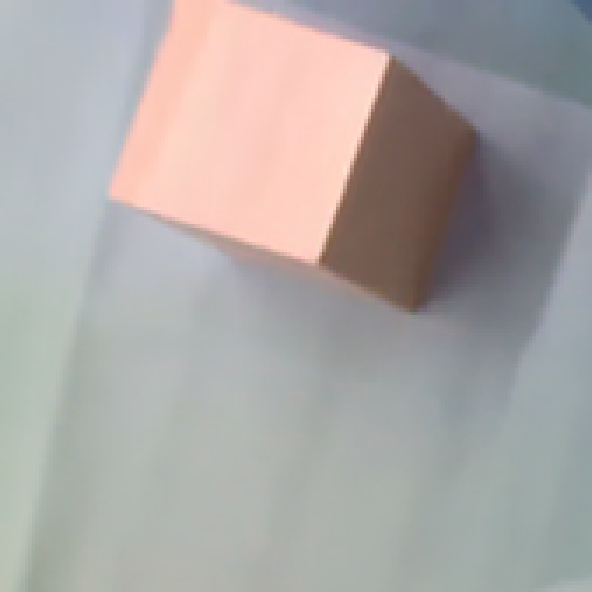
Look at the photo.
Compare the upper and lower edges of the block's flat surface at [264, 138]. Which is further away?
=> upper
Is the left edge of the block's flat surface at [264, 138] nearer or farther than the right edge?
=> farther
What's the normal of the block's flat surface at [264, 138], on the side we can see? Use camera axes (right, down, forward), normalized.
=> (-0.43, -0.21, -0.88)
